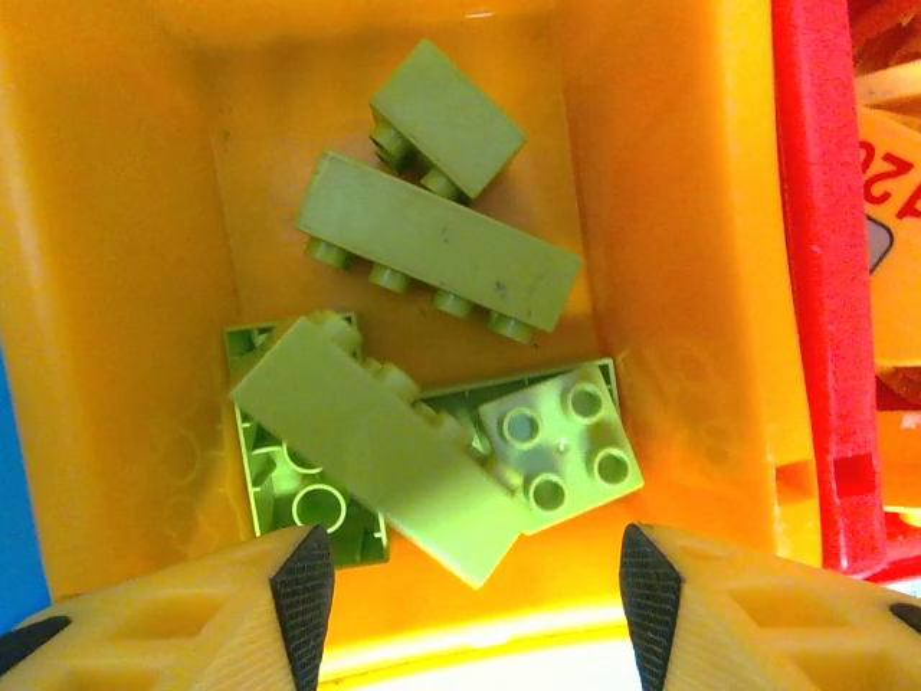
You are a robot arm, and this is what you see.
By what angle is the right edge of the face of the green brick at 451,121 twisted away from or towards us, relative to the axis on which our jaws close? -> 6° away from us
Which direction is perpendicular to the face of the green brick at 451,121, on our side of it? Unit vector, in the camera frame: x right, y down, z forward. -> (0.08, 0.03, -1.00)
